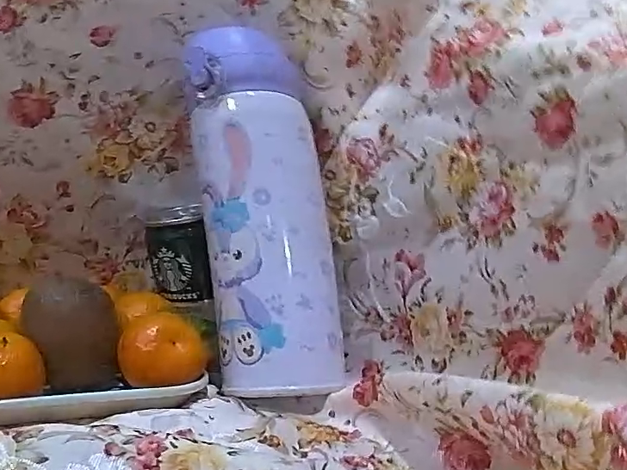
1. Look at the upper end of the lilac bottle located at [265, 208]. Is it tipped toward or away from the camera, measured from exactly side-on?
away
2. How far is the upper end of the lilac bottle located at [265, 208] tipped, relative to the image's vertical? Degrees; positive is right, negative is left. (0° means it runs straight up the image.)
-7
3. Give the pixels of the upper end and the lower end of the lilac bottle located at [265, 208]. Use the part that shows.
[235, 25] and [279, 396]
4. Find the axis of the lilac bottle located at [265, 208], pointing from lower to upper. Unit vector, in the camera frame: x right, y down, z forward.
[-0.07, -0.98, 0.19]
